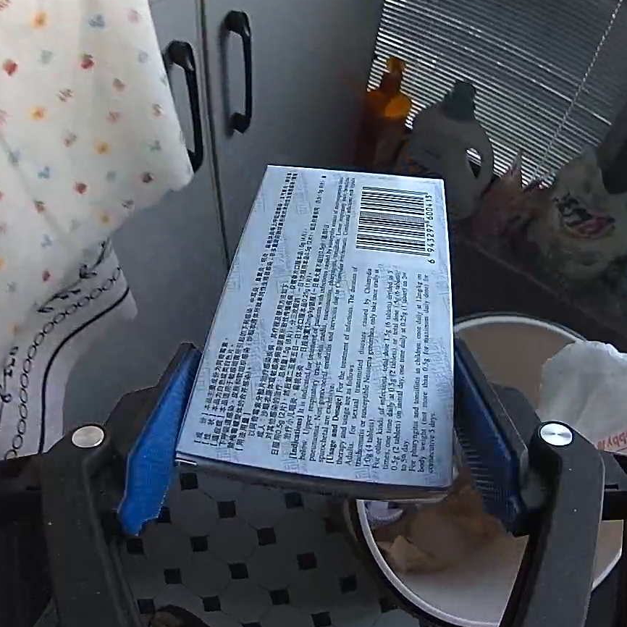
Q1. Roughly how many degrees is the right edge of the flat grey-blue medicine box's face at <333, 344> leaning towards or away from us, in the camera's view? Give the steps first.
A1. Normal (right, down, forward): [-0.03, -0.54, -0.84]
Result: 0 degrees

